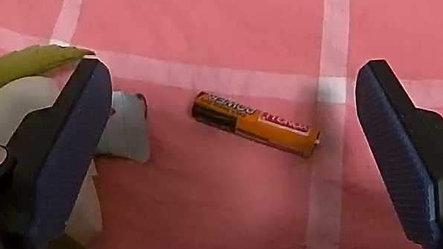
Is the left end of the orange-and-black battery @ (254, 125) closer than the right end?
No
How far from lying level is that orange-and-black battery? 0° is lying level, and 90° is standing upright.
3°
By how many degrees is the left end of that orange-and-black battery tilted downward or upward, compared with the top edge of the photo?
20° up
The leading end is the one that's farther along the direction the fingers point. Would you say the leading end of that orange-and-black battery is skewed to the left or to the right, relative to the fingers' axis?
Left
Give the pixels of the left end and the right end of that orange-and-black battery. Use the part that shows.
(192, 101) and (316, 146)
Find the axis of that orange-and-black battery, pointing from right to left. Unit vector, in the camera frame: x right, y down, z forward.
[-0.90, -0.36, 0.26]
